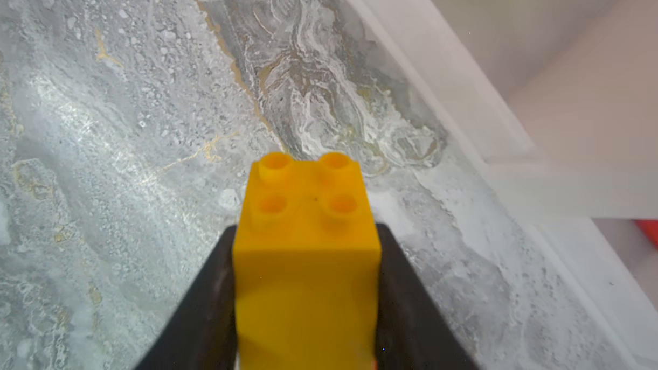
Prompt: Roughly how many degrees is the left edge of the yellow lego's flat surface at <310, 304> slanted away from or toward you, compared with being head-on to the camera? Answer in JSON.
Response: {"direction": "none", "degrees": 0}

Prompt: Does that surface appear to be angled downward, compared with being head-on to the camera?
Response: Yes.

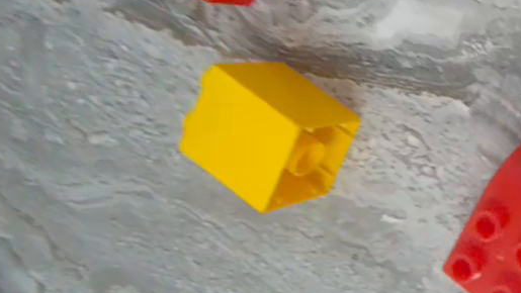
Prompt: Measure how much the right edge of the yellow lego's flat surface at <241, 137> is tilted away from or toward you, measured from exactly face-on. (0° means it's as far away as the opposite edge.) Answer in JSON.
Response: {"direction": "toward", "degrees": 44}

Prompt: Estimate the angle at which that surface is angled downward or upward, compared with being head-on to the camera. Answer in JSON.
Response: {"direction": "down", "degrees": 8}

